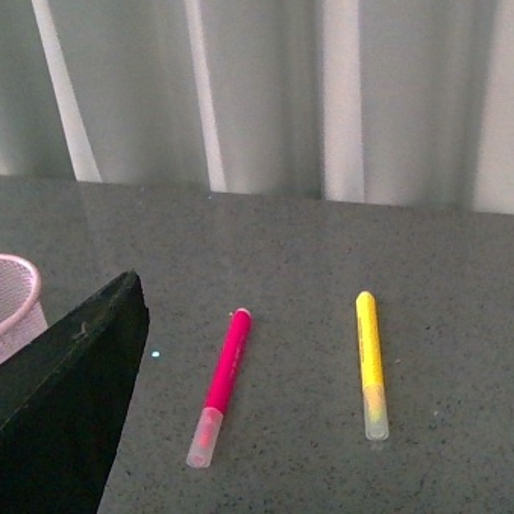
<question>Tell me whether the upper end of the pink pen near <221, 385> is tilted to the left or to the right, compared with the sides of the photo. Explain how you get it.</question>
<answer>Ends: upper <246, 309>; lower <195, 467>
Result: To the right.</answer>
